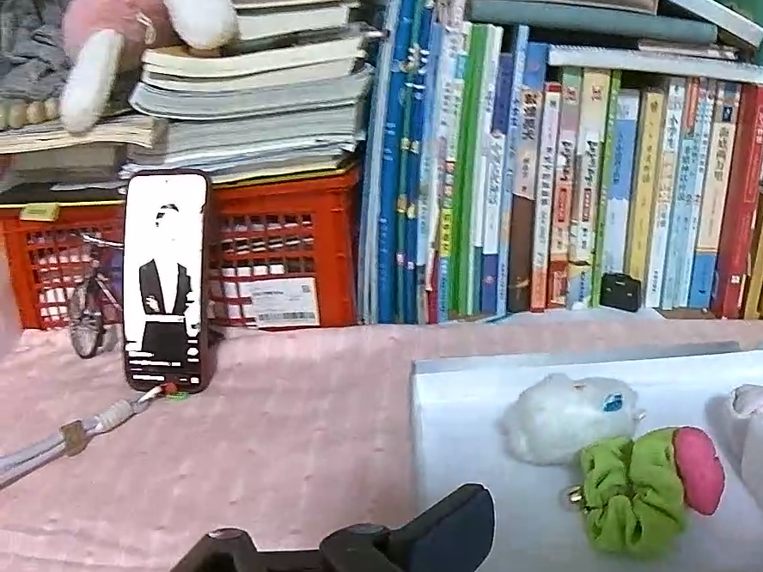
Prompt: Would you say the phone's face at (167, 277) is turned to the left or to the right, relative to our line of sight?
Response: Left

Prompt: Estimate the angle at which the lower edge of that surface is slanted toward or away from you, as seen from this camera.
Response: Away by 3°

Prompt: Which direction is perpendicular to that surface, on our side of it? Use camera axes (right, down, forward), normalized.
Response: x=-0.13, y=0.05, z=-0.99

